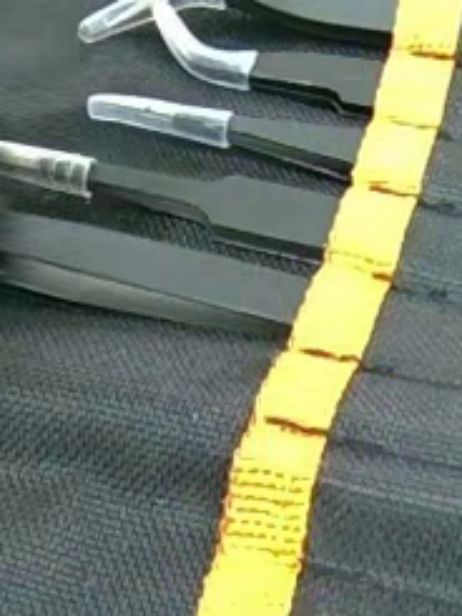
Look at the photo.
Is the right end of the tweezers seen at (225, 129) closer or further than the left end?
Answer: Closer
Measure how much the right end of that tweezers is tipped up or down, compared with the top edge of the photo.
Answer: 11 degrees down
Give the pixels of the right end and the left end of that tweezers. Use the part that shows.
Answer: (358, 156) and (88, 102)
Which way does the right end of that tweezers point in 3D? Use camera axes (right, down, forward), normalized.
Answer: (0.94, 0.21, -0.26)
